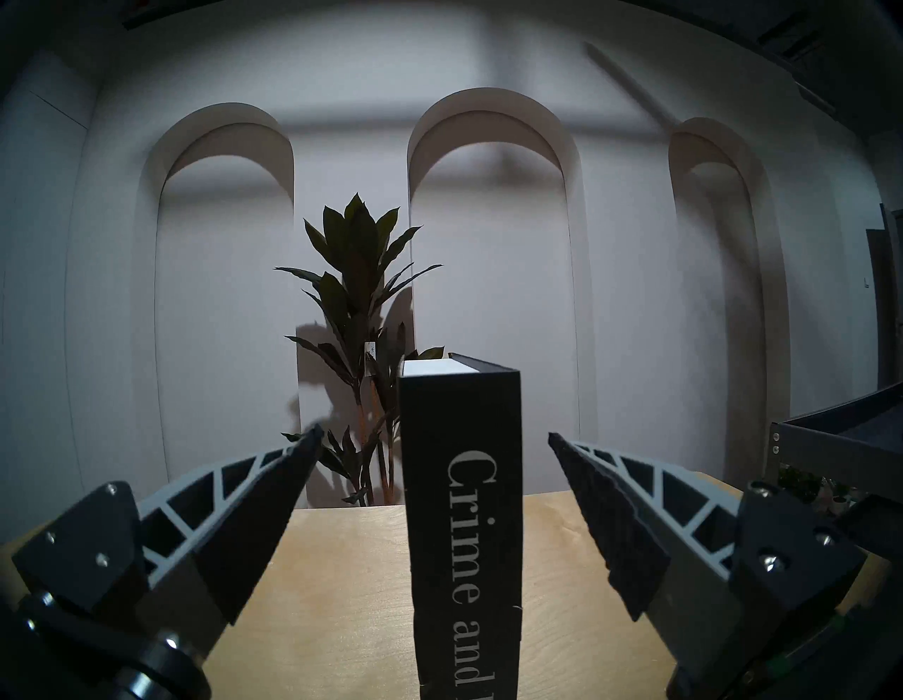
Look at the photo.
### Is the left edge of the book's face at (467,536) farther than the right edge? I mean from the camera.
No

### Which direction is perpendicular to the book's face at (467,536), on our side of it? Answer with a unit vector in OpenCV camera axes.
[0.16, 0.01, -0.99]

